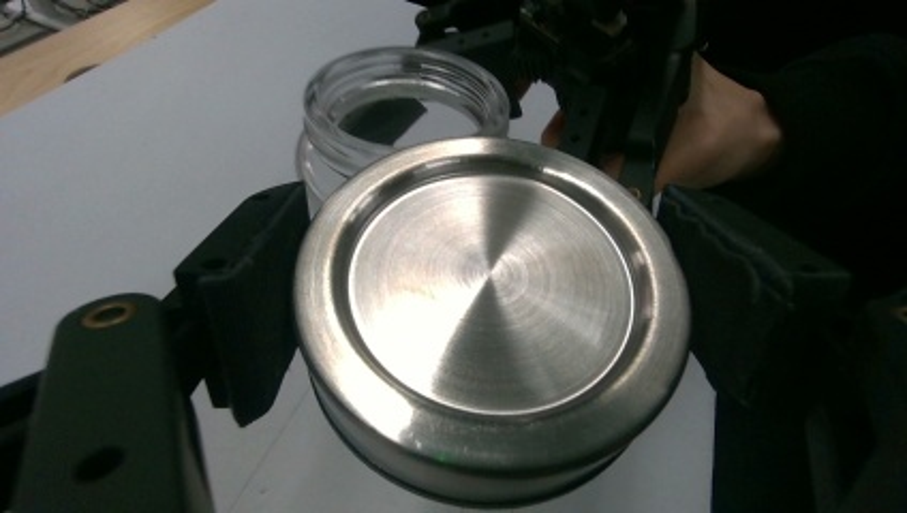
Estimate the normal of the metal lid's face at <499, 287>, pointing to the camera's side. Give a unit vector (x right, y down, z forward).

[0.02, -0.48, -0.87]

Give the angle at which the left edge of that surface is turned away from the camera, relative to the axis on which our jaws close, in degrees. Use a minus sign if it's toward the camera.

-1

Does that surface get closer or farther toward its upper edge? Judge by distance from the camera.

farther

